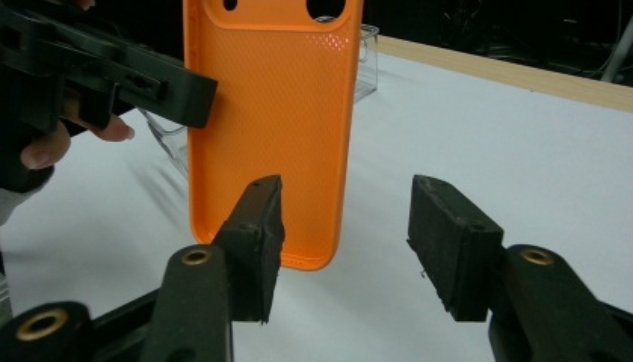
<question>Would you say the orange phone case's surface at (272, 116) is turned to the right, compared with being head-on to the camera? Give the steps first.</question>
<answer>Normal (right, down, forward): [-0.30, 0.20, -0.93]
Result: No</answer>
